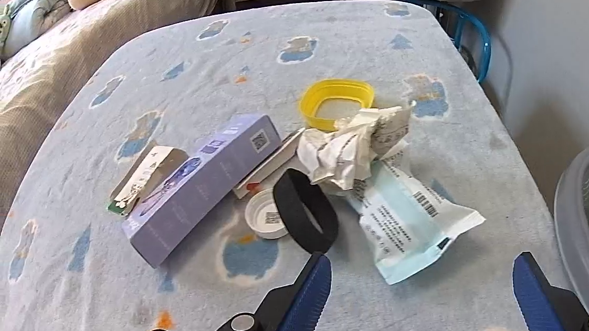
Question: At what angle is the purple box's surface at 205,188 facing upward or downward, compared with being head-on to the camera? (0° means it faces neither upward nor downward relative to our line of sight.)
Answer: down by 9 deg

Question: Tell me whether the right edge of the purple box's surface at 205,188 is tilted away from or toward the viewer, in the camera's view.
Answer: away

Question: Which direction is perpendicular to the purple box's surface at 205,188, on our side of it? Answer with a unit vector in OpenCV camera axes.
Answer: (0.59, 0.09, -0.80)

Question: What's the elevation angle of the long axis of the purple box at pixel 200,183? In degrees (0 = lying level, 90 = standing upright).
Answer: 2 deg

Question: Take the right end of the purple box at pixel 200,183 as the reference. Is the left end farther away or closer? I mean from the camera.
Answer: closer

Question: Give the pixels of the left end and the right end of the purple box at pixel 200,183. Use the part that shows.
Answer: 137,251 and 271,120

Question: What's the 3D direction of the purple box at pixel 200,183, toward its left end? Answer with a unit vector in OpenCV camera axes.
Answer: (-0.66, 0.62, -0.42)

